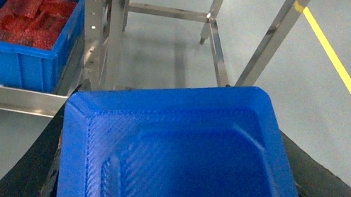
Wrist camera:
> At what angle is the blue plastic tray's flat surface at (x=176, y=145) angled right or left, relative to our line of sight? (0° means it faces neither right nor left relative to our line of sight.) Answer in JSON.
{"direction": "right", "degrees": 4}
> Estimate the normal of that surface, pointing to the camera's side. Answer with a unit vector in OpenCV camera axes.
x=0.08, y=-0.16, z=-0.98
